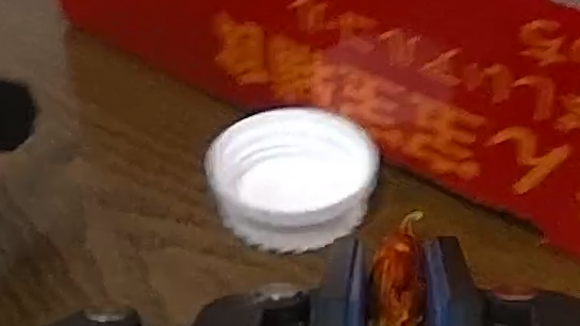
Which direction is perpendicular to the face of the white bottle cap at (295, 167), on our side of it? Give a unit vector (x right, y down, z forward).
(-0.08, -0.67, -0.74)

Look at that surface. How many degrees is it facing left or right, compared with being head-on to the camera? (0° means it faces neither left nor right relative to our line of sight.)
6 degrees left.

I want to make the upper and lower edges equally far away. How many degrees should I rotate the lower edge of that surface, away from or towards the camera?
Turn it 42 degrees away from the camera.

